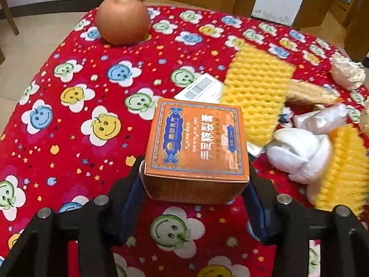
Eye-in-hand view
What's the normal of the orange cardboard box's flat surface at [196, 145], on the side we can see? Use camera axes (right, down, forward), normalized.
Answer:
x=0.07, y=-0.43, z=-0.90
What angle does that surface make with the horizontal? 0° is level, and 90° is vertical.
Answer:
6°
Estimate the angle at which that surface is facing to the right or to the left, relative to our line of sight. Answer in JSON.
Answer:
{"direction": "right", "degrees": 7}
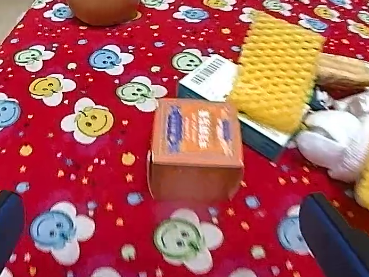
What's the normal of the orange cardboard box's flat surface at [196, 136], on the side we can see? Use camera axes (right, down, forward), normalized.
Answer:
x=0.07, y=-0.57, z=-0.82
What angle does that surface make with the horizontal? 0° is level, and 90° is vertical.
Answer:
4°
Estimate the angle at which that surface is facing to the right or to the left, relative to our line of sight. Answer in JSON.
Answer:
{"direction": "right", "degrees": 7}
